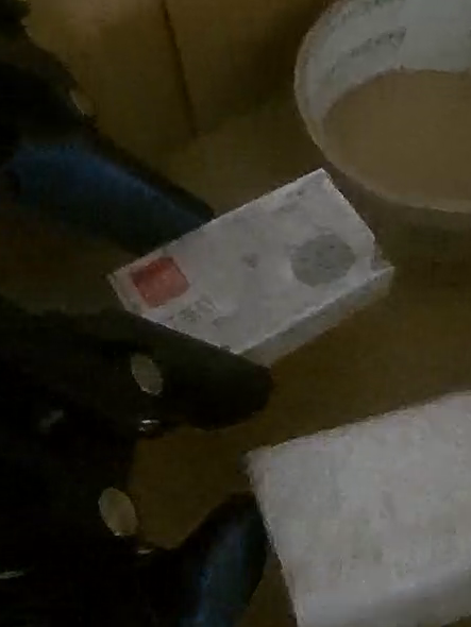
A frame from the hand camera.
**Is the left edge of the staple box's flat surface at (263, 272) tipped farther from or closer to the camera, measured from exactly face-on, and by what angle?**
2 deg closer to the camera.

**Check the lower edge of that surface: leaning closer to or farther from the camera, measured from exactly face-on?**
Closer to the camera.

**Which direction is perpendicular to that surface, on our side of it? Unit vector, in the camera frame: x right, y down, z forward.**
(0.00, -0.38, -0.93)

